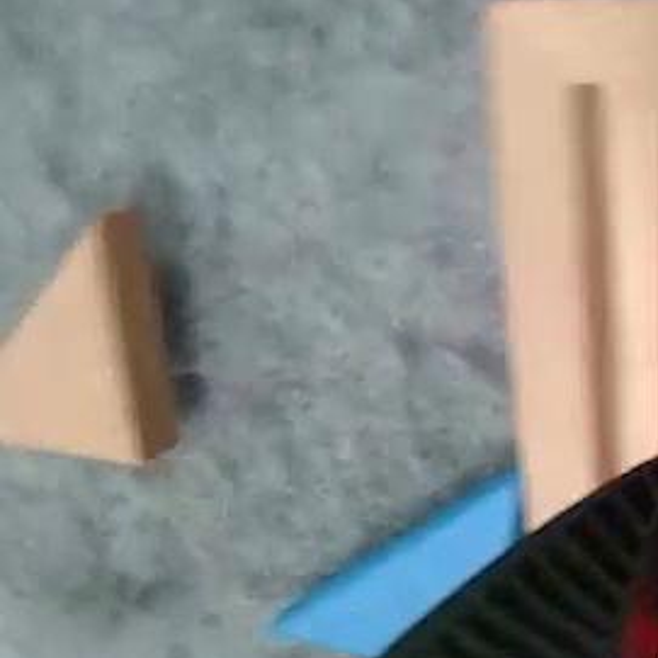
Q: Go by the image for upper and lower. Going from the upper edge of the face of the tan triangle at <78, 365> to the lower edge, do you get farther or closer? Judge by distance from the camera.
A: farther
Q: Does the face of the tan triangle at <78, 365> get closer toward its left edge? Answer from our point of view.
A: no
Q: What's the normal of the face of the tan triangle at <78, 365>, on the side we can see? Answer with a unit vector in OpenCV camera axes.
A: [-0.57, 0.30, -0.77]
